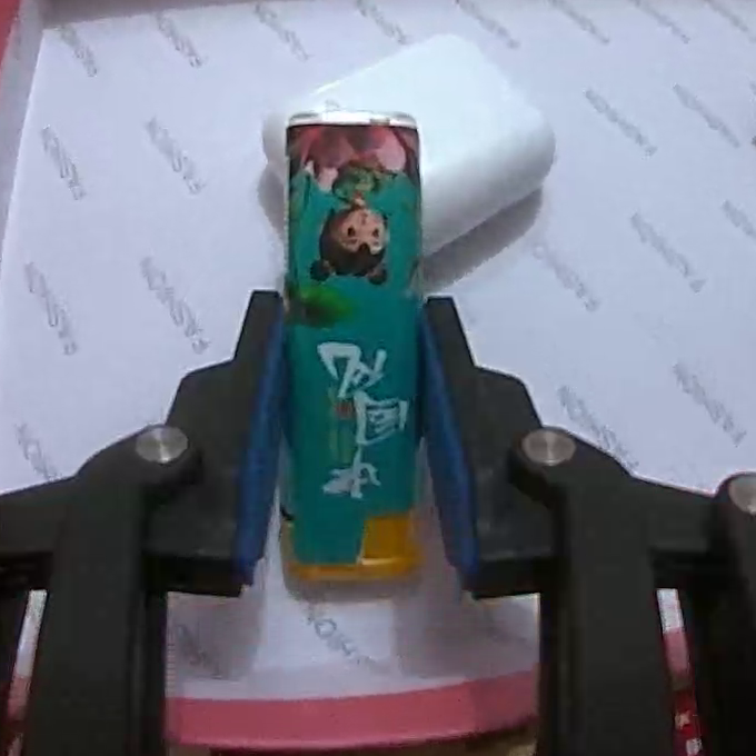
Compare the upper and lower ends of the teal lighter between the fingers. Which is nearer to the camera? upper
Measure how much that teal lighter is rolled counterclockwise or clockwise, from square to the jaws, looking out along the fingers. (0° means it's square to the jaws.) 0 degrees
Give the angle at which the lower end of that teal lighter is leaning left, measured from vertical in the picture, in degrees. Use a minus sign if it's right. 0
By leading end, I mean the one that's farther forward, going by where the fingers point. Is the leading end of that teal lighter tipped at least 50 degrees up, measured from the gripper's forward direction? yes
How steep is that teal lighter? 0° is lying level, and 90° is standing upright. 22 degrees
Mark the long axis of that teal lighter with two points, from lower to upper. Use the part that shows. (348,579) and (350,111)
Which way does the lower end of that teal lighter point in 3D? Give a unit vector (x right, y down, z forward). [0.00, 0.98, 0.18]
